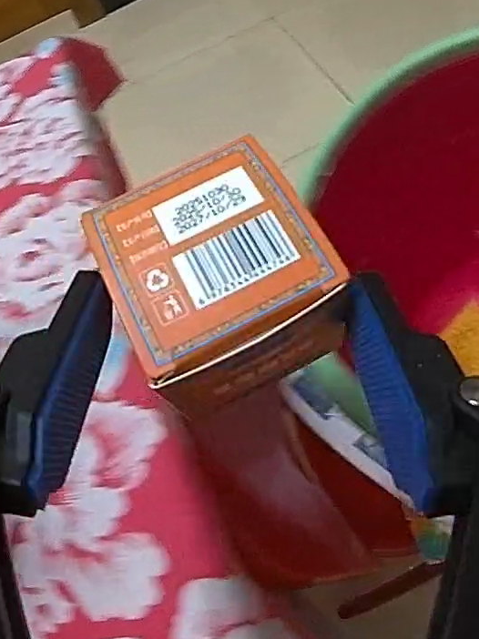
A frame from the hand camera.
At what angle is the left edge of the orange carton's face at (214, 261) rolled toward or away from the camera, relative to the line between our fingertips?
9° away from the camera
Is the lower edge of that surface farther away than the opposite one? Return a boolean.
False
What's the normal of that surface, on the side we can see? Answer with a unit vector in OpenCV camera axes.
(-0.13, -0.30, -0.95)
